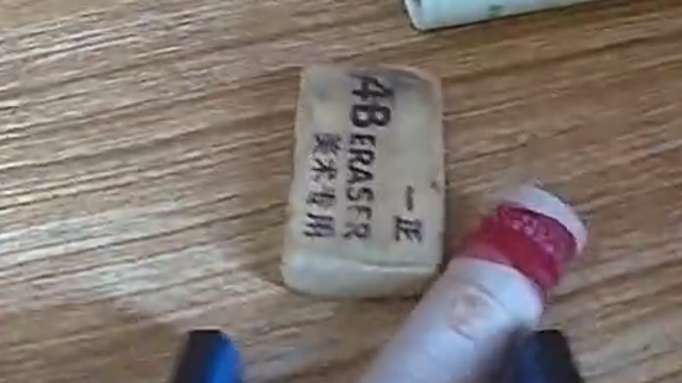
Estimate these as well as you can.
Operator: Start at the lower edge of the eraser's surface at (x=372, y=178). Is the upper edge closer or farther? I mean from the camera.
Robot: Farther.
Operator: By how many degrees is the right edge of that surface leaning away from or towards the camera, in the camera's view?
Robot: 2° away from the camera.
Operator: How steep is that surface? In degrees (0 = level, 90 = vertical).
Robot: 1°.
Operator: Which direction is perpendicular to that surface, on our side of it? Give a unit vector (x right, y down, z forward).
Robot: x=0.00, y=-0.54, z=-0.84
